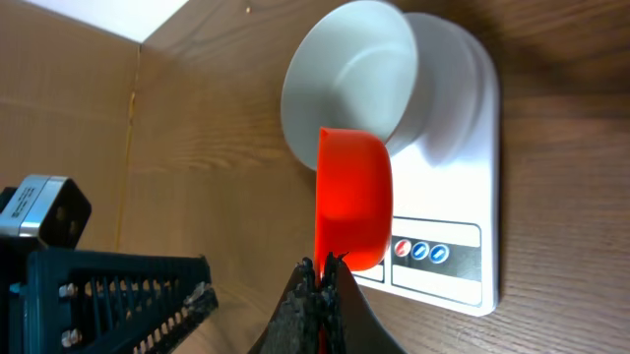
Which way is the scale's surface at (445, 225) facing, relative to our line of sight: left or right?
left
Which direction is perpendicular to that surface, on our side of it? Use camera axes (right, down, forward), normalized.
x=-0.69, y=0.04, z=-0.72
